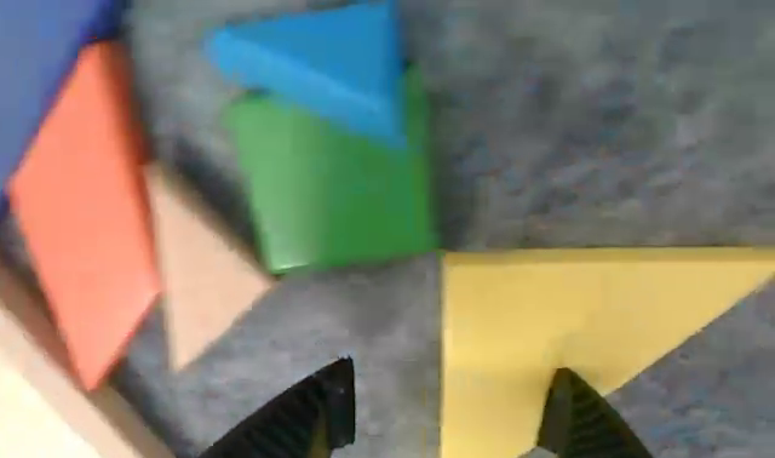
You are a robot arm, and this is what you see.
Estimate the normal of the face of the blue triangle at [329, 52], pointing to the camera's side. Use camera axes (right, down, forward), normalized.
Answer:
(0.02, -0.17, -0.99)
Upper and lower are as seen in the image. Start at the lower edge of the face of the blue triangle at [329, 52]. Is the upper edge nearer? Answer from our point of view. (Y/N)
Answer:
N
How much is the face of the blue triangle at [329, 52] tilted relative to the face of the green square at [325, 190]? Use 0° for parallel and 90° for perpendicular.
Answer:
29°
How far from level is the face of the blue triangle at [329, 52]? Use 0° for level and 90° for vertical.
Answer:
30°
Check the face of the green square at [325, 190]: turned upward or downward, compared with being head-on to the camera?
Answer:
Down
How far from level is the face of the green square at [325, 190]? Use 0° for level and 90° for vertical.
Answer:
1°
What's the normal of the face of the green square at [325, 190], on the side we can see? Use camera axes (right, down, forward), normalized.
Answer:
(-0.06, 0.33, -0.94)
